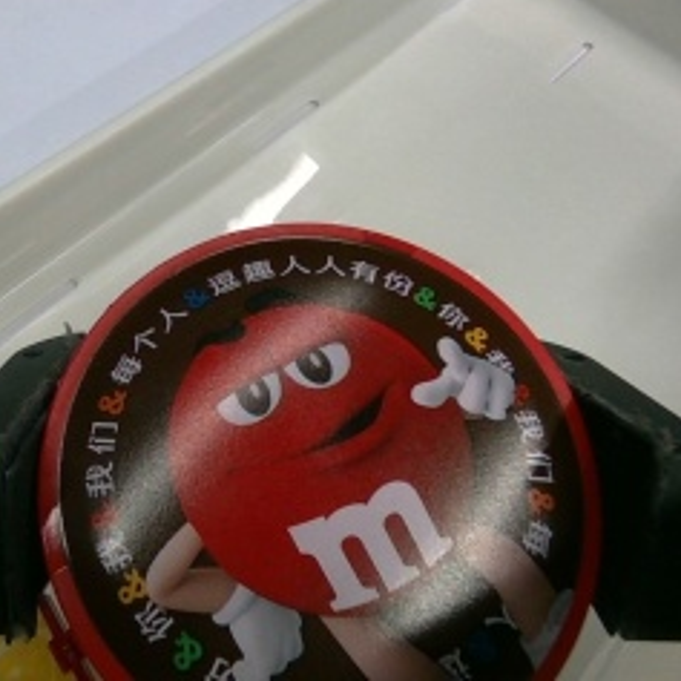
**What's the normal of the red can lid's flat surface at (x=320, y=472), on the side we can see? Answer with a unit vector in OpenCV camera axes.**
x=0.22, y=-0.30, z=-0.93

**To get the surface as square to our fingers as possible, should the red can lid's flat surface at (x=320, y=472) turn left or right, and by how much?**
Turn it left by 5°.

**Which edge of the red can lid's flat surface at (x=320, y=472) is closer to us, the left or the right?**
Left.

